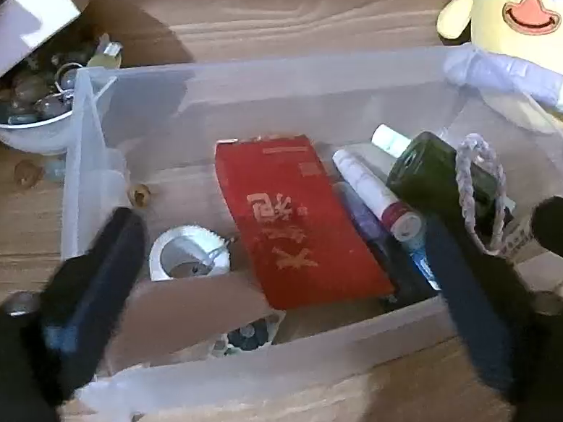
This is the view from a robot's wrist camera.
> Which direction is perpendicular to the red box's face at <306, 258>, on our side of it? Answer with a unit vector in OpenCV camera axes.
(0.12, -0.83, -0.55)
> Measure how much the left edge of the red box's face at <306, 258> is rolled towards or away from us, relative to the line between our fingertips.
towards by 7 degrees
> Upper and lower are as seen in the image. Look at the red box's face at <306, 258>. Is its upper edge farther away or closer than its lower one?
farther away
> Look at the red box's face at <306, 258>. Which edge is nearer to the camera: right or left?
left
